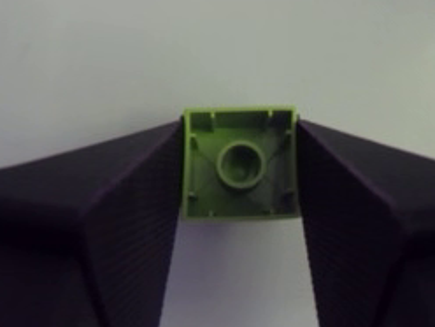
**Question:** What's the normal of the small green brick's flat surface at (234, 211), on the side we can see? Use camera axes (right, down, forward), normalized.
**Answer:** (-0.05, 0.02, -1.00)

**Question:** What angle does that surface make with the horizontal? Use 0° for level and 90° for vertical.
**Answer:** 9 degrees

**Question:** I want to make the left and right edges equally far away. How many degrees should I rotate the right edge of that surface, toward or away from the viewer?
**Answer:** turn it 1 degree away from the viewer

